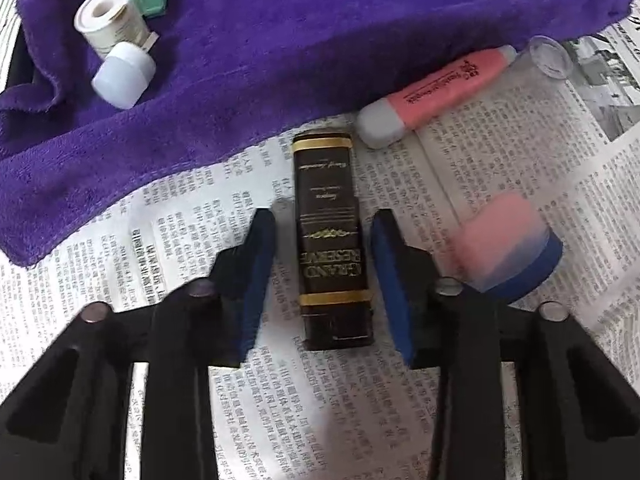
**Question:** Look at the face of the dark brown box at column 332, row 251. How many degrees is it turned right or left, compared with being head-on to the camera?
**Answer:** 0 deg

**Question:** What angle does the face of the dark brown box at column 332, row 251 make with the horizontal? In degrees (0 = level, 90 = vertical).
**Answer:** 1 deg

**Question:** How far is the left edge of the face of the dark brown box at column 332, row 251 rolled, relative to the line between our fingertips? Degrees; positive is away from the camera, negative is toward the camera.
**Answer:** 2

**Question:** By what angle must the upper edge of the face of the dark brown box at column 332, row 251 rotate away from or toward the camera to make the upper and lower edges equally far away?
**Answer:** turn it 5 deg toward the camera

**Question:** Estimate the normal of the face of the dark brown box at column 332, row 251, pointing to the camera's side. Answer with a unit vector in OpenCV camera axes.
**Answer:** [-0.03, -0.13, -0.99]

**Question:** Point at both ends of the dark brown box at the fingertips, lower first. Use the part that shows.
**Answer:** column 339, row 349 and column 321, row 130

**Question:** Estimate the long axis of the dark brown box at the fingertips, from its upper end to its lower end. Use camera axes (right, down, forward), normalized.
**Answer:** [0.08, 0.99, -0.13]

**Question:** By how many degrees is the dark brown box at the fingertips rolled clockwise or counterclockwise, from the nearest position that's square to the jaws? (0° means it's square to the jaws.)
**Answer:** 6 deg counterclockwise

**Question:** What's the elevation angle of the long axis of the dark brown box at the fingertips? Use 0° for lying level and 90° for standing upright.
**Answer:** 0 deg

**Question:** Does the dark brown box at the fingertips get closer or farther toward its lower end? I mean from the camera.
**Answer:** closer

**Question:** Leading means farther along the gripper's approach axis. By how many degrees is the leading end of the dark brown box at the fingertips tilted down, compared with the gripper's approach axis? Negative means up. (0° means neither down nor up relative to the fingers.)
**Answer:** -49

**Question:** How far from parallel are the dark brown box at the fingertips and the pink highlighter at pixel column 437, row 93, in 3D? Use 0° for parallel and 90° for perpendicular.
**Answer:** 63 deg

